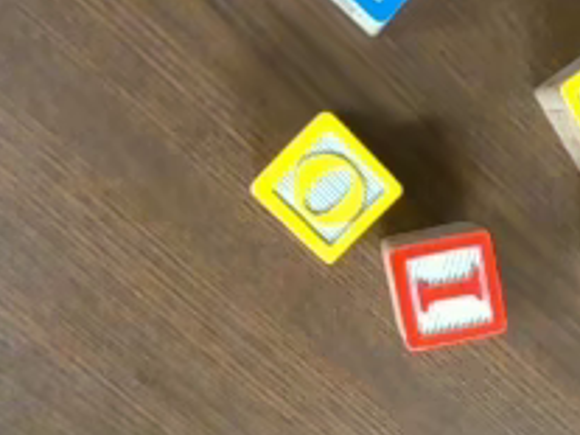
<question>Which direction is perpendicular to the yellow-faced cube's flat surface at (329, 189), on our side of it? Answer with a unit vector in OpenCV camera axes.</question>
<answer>(-0.01, 0.10, -0.99)</answer>
